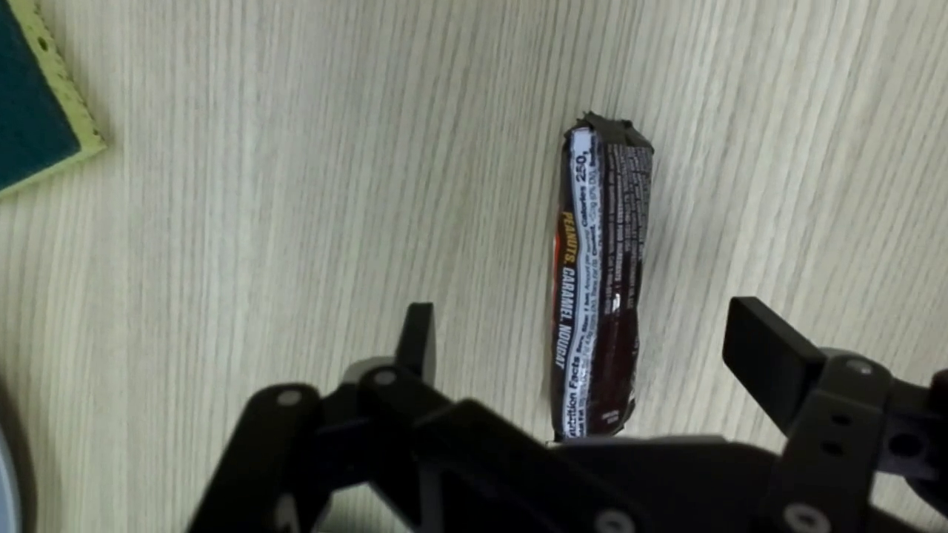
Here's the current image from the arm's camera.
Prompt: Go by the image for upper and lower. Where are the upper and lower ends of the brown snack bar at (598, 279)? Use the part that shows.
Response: (613, 114) and (584, 445)

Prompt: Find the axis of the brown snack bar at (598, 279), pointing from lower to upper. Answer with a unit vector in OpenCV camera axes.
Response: (0.04, -0.98, -0.19)

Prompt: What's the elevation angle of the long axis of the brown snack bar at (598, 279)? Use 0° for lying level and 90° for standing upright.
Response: 1 deg.

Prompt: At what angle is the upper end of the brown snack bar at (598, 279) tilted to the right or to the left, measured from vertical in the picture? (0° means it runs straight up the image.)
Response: 5 deg right.

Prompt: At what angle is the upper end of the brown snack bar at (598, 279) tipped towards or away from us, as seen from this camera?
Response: 12 deg towards.

